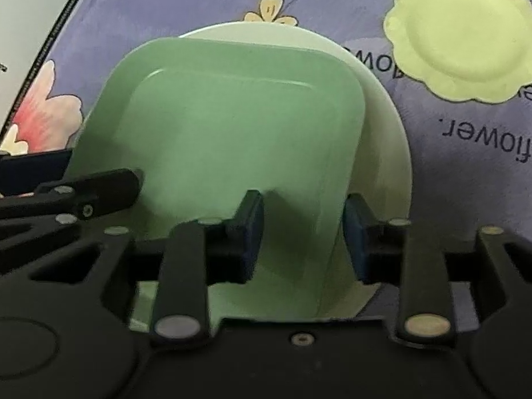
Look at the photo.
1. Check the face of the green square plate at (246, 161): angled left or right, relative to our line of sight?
left
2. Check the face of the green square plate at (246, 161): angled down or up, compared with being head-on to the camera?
up
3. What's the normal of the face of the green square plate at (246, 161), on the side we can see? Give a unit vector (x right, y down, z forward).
x=-0.28, y=-0.31, z=-0.91
